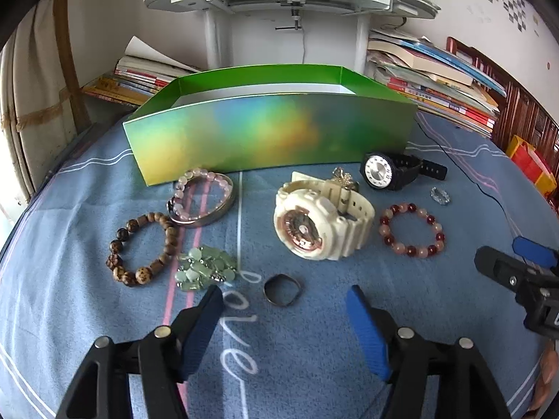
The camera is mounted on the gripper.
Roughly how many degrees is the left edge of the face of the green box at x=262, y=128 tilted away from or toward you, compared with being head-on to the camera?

Toward by 5 deg

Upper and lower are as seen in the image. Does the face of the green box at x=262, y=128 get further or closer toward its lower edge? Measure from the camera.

Further

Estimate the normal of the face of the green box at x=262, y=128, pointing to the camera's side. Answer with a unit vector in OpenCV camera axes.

[0.15, 0.70, -0.70]

